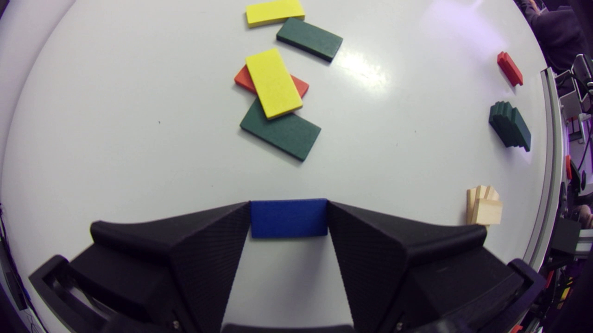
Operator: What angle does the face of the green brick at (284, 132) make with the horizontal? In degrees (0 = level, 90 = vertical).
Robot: 1°
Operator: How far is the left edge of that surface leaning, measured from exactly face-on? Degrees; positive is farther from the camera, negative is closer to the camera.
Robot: -1
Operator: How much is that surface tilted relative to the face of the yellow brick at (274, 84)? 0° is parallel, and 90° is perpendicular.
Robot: 1°
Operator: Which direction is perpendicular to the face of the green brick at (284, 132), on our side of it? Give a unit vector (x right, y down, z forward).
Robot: (0.07, -0.06, -1.00)
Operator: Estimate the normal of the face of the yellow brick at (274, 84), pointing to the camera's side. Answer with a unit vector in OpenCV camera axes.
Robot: (0.05, -0.06, -1.00)
